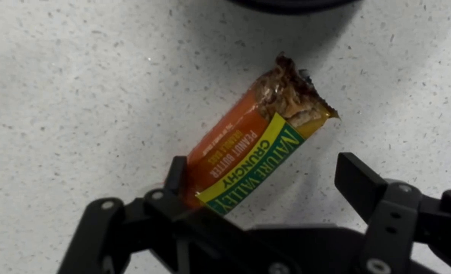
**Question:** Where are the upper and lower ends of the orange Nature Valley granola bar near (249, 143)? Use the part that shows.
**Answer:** (311, 77) and (190, 206)

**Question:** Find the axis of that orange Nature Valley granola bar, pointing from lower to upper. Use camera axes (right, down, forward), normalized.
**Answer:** (0.66, -0.73, -0.16)

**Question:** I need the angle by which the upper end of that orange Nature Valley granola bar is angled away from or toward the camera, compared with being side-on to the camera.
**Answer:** Toward the camera by 7°

